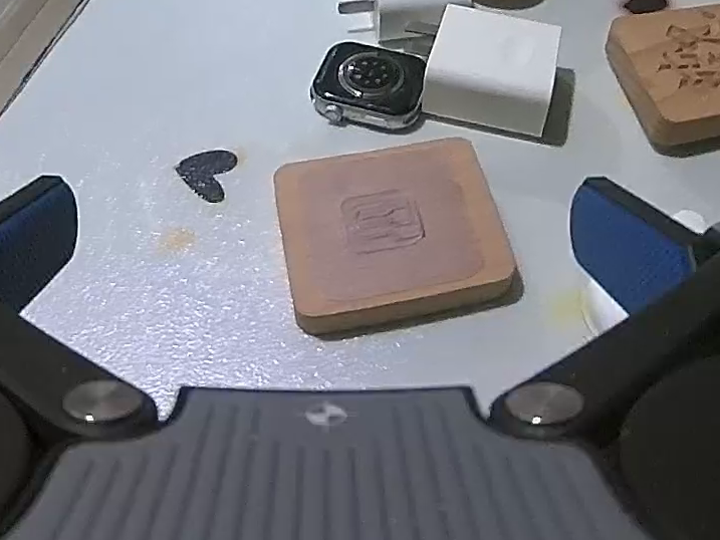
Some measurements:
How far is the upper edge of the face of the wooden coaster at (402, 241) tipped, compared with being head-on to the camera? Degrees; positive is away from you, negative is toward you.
30
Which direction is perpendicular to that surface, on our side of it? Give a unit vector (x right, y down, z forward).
[0.01, -0.47, -0.88]
